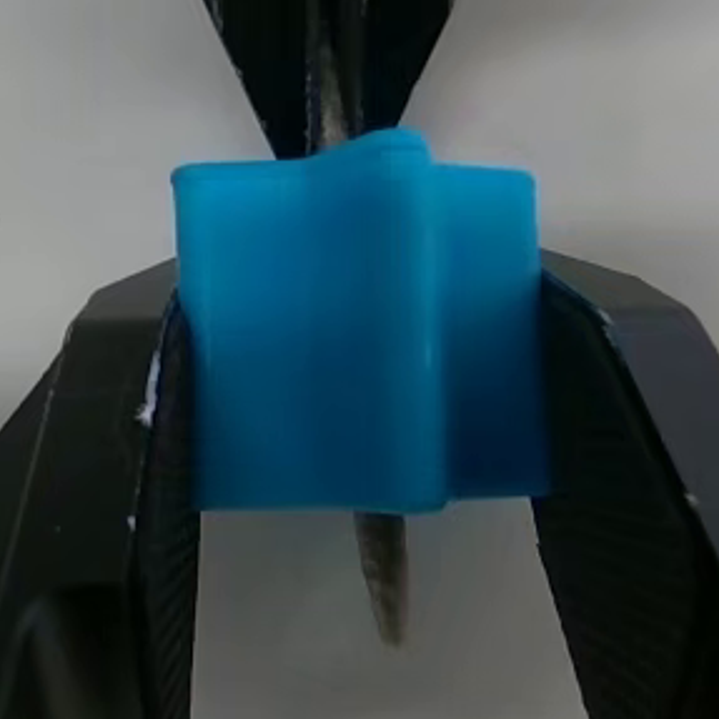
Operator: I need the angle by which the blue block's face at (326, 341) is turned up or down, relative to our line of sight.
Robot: 2 degrees down
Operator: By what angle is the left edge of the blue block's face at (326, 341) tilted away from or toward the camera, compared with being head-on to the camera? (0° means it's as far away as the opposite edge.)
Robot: 13 degrees away
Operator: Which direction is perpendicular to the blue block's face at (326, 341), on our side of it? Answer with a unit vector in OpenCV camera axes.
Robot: (-0.20, 0.04, -0.98)
